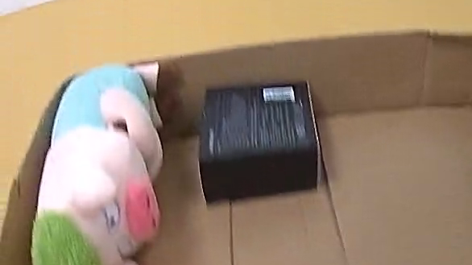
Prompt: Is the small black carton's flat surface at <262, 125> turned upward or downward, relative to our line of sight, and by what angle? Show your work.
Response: Normal (right, down, forward): (-0.06, -0.80, -0.59)
Result: 54 degrees upward

